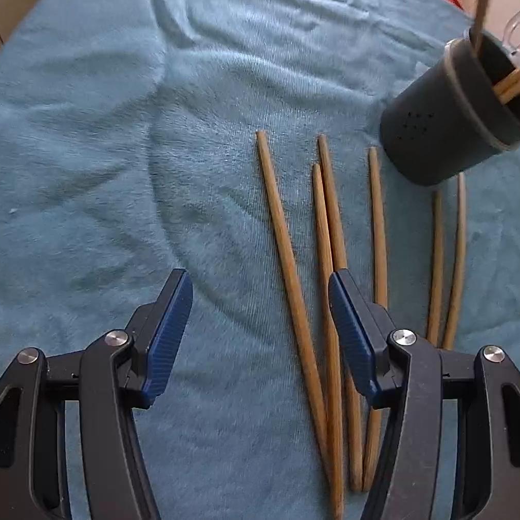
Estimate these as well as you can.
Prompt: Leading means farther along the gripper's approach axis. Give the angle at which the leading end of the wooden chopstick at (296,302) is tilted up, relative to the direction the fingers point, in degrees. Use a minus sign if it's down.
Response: 58

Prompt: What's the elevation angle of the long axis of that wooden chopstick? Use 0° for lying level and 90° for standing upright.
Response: 0 degrees

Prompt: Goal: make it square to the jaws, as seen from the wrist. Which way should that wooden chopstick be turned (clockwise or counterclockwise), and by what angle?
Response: turn it clockwise by 13 degrees

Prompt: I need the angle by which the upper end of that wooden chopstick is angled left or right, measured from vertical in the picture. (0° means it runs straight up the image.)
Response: left by 12 degrees

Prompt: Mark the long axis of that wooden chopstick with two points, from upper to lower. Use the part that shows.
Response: (259,130) and (329,471)

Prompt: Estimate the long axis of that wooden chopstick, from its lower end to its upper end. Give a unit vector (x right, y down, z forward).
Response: [-0.19, -0.98, 0.08]

